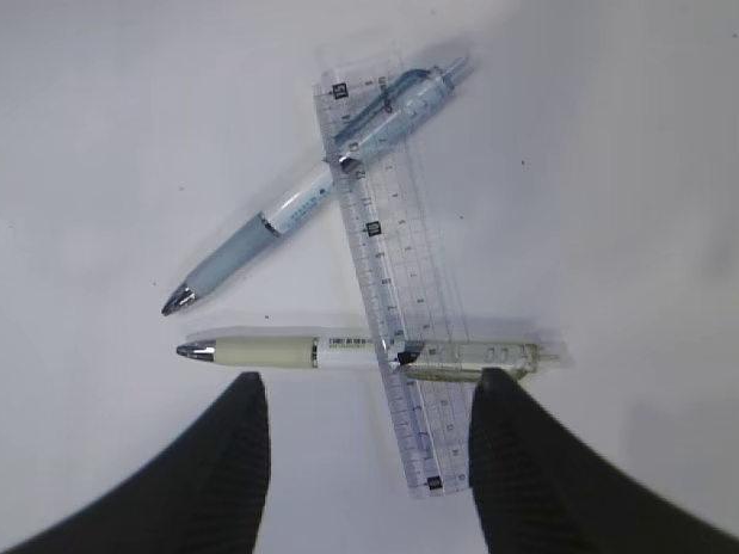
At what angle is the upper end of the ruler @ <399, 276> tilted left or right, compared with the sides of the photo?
13° left
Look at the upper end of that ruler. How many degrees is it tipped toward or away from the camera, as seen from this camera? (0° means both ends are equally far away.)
12° toward
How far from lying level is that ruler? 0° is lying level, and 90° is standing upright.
2°
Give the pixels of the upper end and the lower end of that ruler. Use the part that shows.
<352, 65> and <447, 493>
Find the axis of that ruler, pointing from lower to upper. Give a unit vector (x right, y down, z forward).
x=-0.22, y=-0.96, z=-0.17
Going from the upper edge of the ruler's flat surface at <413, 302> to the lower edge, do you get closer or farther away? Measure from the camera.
Farther away
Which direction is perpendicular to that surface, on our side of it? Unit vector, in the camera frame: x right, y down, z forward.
x=-0.07, y=0.16, z=-0.98
